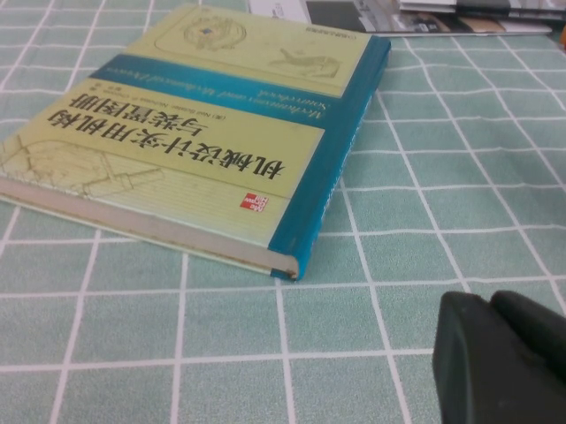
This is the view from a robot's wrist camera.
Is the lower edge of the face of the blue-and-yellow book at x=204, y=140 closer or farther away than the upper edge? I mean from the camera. closer
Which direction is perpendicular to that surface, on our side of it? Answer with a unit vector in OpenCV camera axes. (0.05, -0.74, -0.67)
